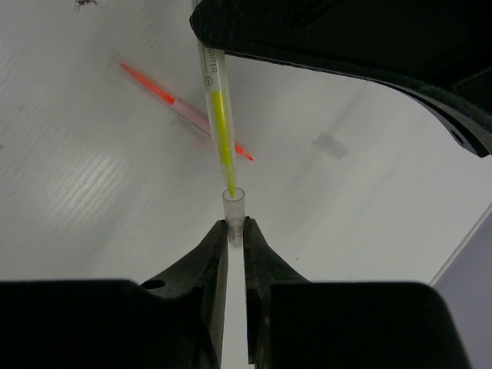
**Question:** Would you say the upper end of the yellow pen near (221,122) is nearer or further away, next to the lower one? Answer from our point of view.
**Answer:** nearer

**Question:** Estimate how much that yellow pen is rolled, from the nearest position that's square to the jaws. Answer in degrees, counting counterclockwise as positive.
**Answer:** 7

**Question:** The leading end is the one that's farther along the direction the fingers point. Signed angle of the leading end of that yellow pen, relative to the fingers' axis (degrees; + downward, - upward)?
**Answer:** -62

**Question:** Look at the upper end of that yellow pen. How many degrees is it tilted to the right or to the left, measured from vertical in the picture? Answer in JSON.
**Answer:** {"direction": "left", "degrees": 9}

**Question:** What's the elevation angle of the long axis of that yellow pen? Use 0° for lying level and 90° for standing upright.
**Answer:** 3°

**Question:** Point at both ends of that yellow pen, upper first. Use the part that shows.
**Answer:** (208,40) and (233,197)

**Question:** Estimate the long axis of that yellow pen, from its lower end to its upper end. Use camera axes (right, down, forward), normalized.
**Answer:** (-0.13, -0.92, -0.37)

